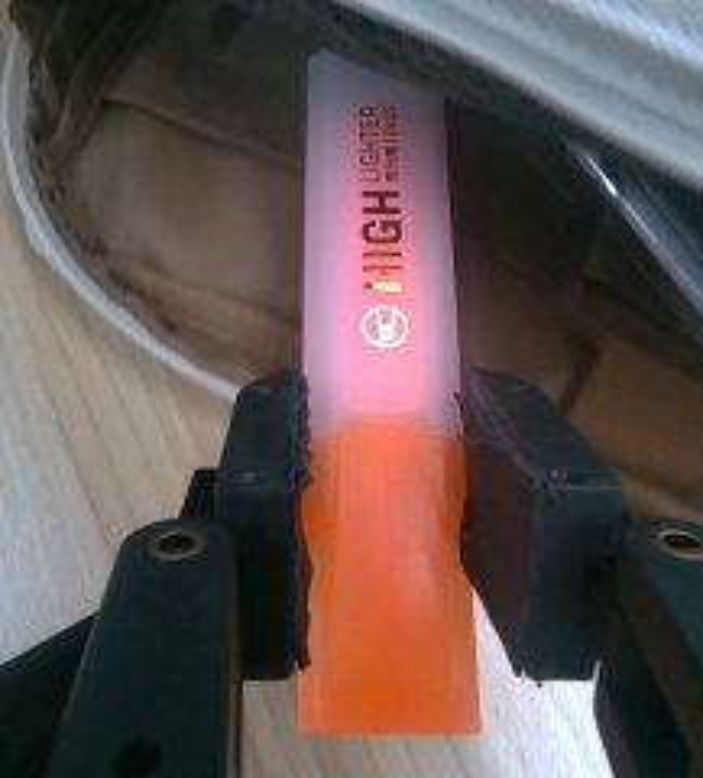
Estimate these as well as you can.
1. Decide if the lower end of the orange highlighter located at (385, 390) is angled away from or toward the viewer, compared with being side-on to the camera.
Toward.
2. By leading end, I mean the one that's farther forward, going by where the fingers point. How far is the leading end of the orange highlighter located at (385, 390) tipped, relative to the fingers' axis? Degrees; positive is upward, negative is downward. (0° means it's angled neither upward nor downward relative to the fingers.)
52
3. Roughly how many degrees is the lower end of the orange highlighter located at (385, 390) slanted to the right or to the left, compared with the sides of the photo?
Right by 1 degree.
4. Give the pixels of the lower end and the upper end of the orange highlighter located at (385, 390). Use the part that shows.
(390, 733) and (379, 49)
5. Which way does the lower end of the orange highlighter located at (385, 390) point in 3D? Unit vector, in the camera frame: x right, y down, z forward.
[0.00, 0.94, -0.34]
